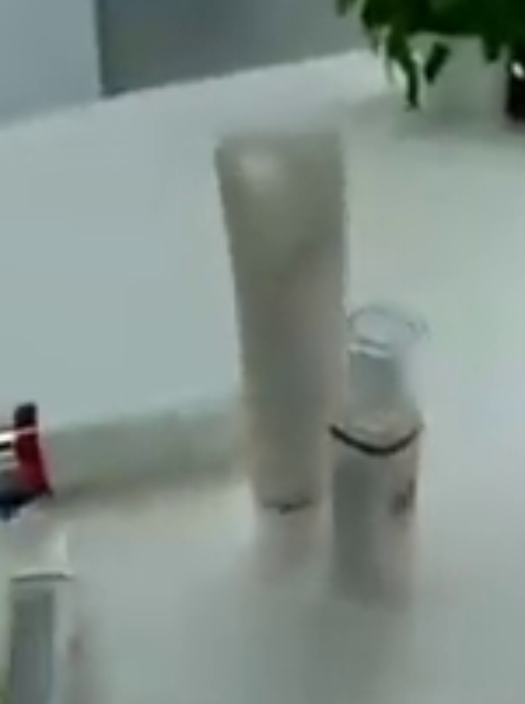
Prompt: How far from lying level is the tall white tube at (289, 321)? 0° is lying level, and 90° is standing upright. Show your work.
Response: Ends: upper (285, 133); lower (293, 509)
Axis, lower to upper (right, down, forward): (-0.04, -0.89, -0.46)
Up: (-0.05, -0.86, -0.51)
Result: 87°

